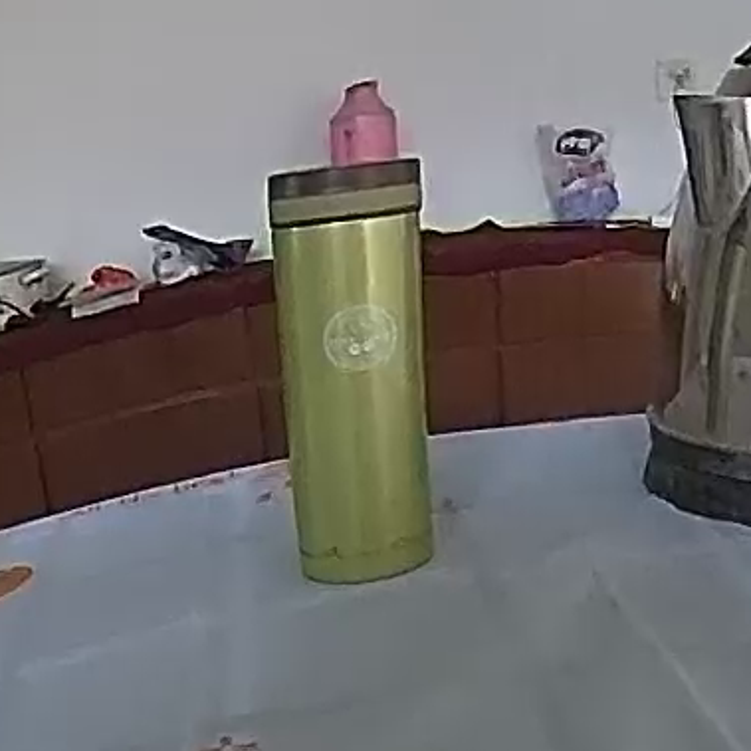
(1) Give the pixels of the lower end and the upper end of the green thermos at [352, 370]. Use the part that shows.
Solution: [367, 583] and [344, 161]
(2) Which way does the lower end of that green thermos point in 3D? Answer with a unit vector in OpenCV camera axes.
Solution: (0.08, 0.98, 0.19)
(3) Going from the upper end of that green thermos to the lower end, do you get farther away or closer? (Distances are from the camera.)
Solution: Farther away
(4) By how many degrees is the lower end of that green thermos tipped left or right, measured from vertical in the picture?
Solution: Right by 3 deg
